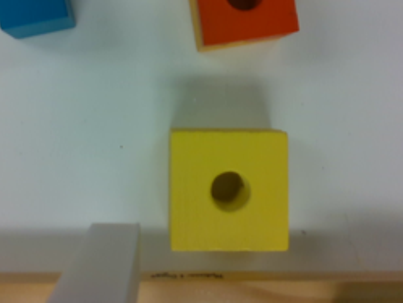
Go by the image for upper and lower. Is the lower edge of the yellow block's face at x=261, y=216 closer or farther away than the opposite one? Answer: farther away
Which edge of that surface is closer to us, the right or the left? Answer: left
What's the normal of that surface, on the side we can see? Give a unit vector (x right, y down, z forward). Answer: [0.10, 0.10, -0.99]
